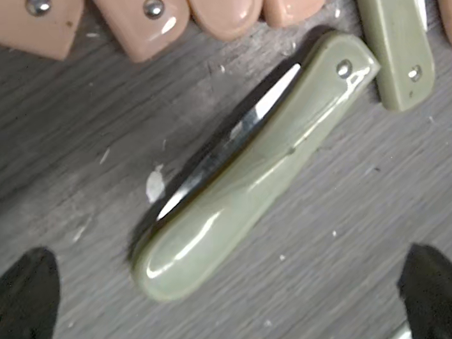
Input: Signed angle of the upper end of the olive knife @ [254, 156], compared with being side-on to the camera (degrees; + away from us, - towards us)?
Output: 0
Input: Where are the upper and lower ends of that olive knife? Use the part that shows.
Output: [356, 35] and [141, 290]
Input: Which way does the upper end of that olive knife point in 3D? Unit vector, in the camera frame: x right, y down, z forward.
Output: (0.69, -0.72, -0.06)
